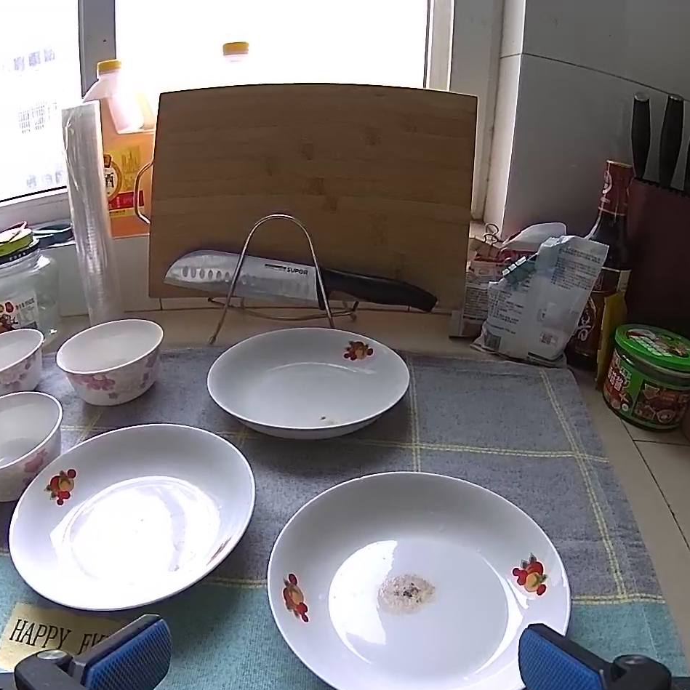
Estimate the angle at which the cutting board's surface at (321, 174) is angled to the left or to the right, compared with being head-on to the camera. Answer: 5 deg to the left
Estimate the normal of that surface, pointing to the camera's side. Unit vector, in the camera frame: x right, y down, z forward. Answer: (-0.04, 0.16, -0.99)
